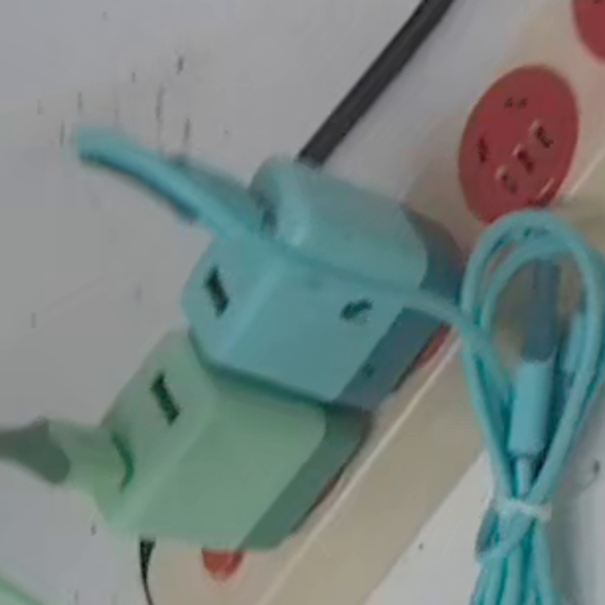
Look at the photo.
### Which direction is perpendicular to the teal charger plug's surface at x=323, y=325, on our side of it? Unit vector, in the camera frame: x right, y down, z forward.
[0.23, 0.63, -0.74]

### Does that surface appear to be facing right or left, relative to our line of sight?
right

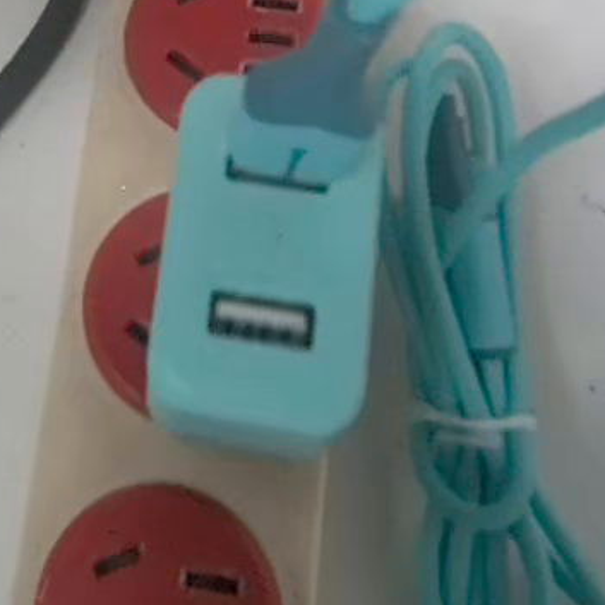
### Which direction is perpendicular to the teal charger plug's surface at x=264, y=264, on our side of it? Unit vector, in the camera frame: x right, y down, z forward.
[0.11, -0.22, -0.97]

